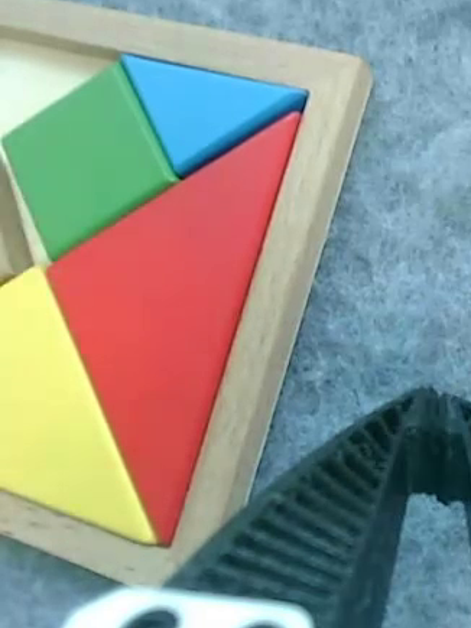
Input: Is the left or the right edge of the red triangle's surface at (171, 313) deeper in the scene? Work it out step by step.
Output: Normal (right, down, forward): (-0.48, -0.10, -0.87)
Result: Left.
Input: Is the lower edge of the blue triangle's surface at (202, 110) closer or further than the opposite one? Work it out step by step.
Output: Normal (right, down, forward): (-0.47, -0.14, -0.87)
Result: Closer.
